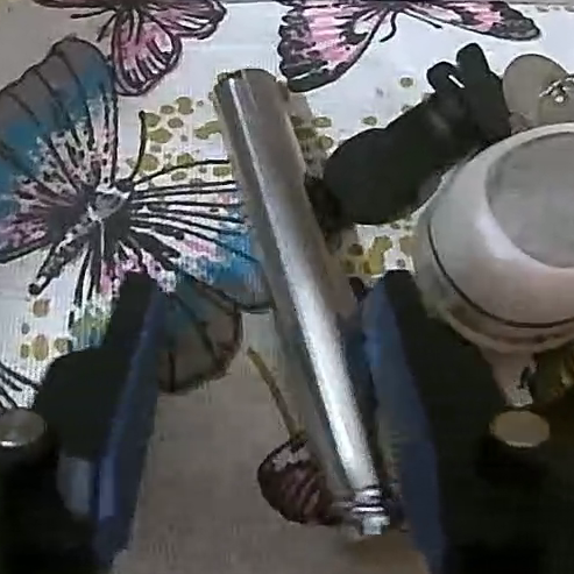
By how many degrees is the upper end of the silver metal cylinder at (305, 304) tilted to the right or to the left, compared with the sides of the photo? Left by 15°
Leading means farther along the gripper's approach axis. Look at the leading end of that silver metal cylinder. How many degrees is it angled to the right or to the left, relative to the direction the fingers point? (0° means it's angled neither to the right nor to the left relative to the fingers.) Left by 14°
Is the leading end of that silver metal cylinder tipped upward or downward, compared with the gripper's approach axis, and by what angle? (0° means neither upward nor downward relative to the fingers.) Up by 35°
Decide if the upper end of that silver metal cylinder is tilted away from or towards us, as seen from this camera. Away
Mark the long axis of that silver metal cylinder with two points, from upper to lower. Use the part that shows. (244, 69) and (366, 536)
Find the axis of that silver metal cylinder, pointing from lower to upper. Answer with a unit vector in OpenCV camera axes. [-0.22, -0.88, 0.41]
